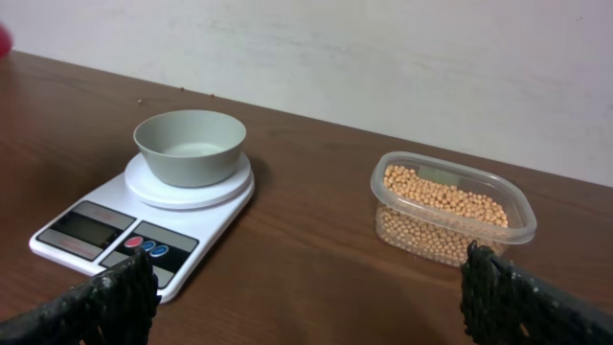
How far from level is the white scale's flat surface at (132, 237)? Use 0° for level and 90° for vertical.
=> 6 degrees
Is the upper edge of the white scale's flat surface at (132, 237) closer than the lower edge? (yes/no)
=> no
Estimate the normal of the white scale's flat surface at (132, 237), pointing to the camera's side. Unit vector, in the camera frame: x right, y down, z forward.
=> (0.07, -0.79, -0.61)
